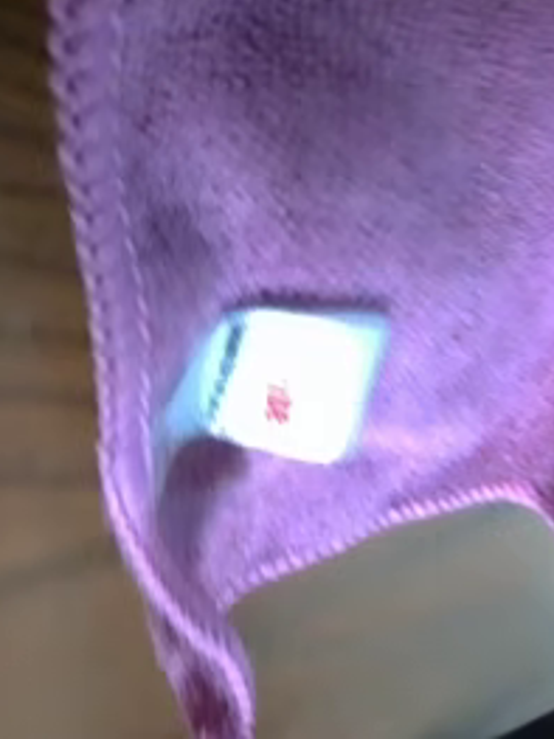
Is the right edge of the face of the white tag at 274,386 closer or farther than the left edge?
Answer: Farther
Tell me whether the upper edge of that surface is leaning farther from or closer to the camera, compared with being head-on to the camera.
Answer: Closer
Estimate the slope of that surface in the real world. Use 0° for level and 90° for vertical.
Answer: 9 deg
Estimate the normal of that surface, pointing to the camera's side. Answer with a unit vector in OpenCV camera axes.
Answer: x=0.41, y=0.64, z=-0.65
